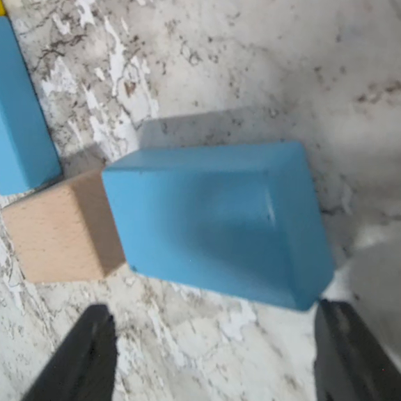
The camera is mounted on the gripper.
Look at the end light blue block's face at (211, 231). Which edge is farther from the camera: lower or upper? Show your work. Normal (right, down, forward): (-0.64, 0.40, -0.66)
Result: lower
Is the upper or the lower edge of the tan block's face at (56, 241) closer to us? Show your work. Normal (right, down, forward): (-0.65, 0.43, -0.63)
Result: upper
